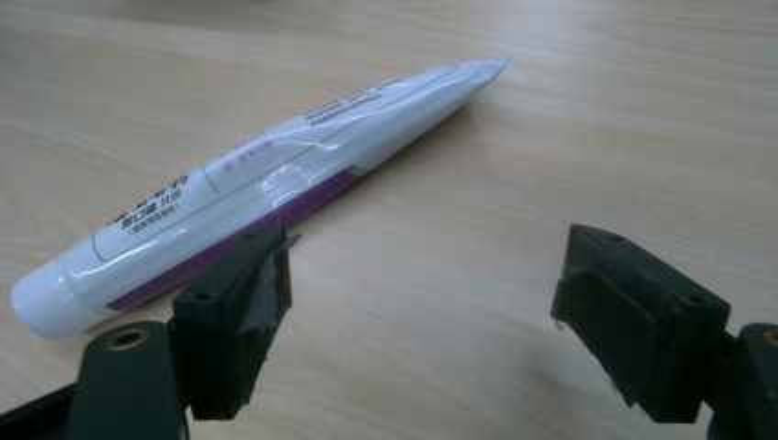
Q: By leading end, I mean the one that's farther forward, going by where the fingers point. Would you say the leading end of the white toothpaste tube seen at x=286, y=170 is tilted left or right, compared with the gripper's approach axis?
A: Right.
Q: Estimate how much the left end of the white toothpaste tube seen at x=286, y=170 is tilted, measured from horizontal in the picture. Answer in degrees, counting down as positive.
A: 29
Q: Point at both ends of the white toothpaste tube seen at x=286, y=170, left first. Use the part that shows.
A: x=19, y=317 and x=506, y=50
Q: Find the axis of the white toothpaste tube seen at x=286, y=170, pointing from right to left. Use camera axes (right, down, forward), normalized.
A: (-0.86, 0.50, -0.13)
